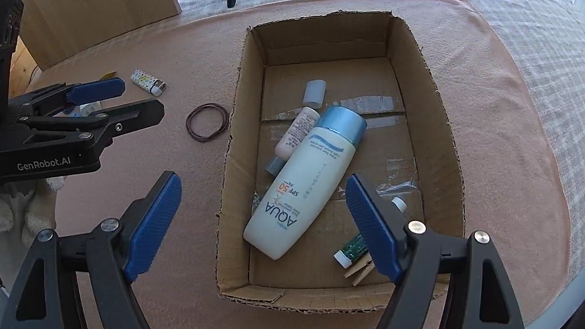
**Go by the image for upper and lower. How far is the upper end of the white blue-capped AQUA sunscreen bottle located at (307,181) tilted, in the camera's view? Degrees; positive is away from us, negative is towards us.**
13

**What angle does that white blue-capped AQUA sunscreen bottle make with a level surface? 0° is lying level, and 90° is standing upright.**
1 degree.

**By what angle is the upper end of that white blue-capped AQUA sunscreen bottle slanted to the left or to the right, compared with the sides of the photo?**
Right by 33 degrees.

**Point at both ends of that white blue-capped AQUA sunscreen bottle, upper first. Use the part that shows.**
(350,109) and (258,250)

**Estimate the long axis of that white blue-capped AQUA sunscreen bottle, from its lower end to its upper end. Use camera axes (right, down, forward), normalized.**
(0.54, -0.81, 0.23)

